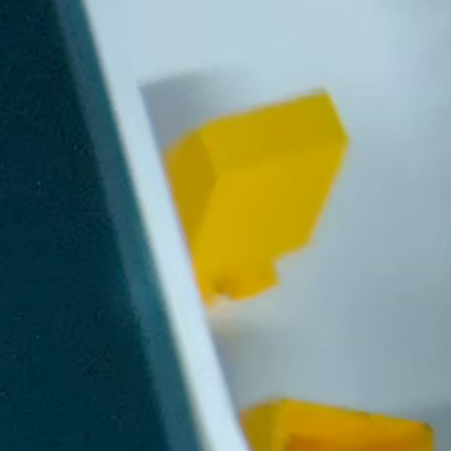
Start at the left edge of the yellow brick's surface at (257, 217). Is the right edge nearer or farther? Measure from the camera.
Farther
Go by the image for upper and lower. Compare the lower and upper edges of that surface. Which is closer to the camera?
Upper
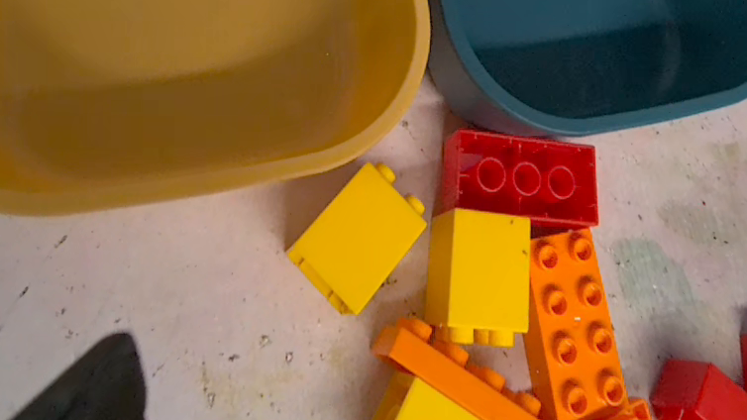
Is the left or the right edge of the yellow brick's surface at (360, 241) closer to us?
Left
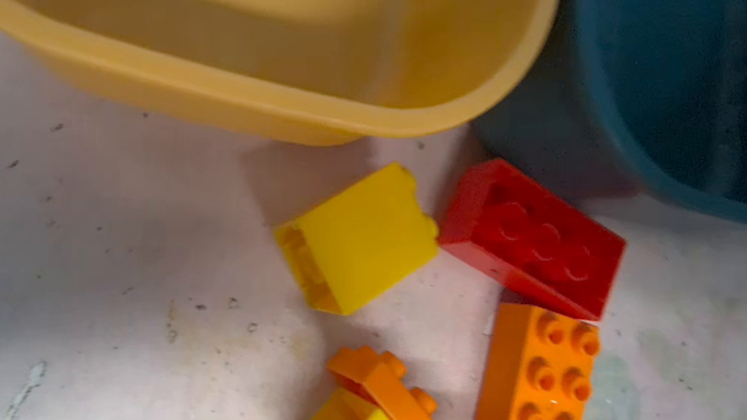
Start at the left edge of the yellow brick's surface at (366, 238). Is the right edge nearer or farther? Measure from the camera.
Farther
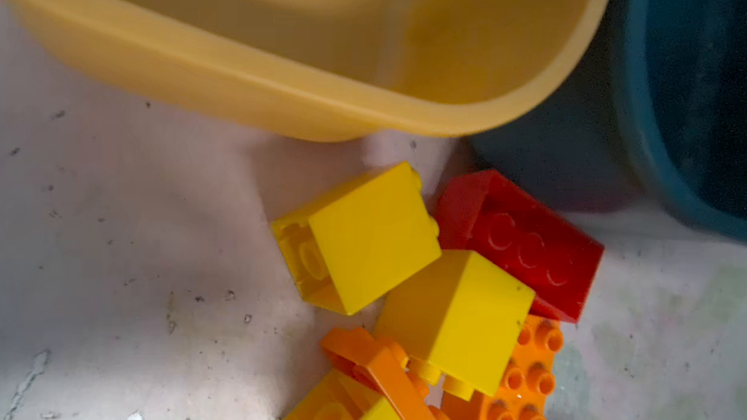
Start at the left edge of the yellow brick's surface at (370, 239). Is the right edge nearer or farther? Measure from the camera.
Farther
